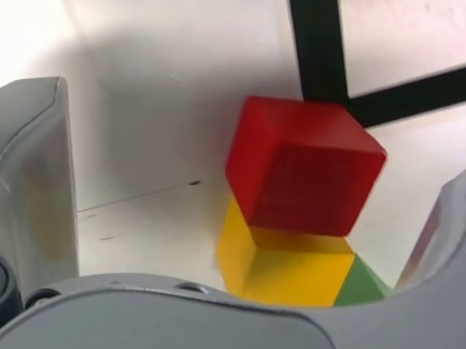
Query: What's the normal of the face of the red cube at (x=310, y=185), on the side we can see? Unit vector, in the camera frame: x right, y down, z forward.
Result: x=0.16, y=0.54, z=-0.83
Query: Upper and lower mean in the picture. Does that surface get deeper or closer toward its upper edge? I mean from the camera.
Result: closer
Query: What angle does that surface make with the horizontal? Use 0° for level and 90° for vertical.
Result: 5 deg
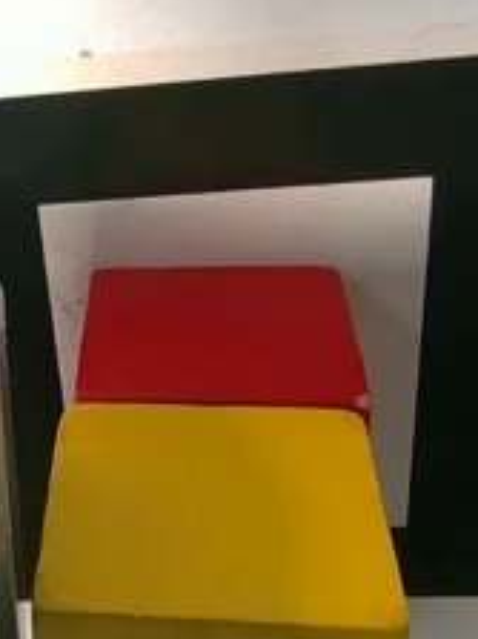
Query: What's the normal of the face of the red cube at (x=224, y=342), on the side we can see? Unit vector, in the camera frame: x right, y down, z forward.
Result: x=0.02, y=-0.86, z=-0.50
